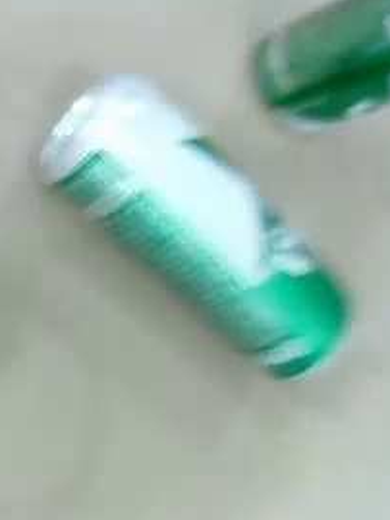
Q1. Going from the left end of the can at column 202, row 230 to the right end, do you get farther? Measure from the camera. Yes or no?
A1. Yes

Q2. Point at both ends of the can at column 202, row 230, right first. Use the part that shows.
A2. column 327, row 360 and column 67, row 110

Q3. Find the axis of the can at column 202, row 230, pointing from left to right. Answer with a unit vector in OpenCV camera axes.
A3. x=0.68, y=0.62, z=0.39

